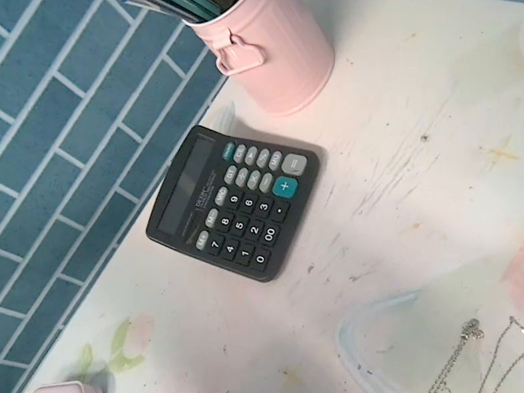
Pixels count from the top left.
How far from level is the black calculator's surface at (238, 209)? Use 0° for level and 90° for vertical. 8°
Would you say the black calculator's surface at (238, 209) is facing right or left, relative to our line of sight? left
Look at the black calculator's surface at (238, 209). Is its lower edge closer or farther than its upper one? closer
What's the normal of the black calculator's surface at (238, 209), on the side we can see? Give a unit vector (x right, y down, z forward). (-0.43, -0.44, -0.79)
